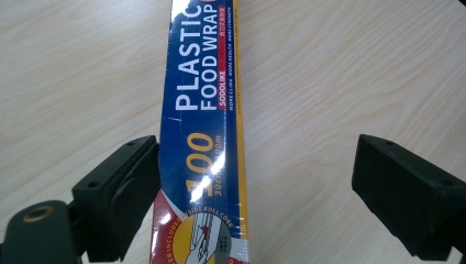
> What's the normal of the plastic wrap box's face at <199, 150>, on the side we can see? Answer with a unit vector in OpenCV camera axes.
(0.08, -0.33, -0.94)
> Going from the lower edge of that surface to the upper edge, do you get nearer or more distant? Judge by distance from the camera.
More distant.
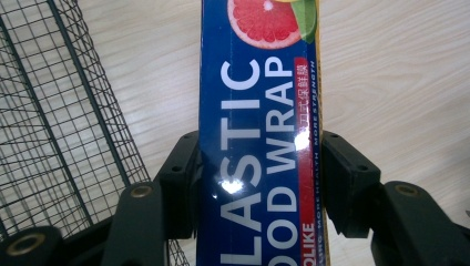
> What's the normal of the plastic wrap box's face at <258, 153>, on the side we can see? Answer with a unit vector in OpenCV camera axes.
(-0.11, -0.15, -0.98)
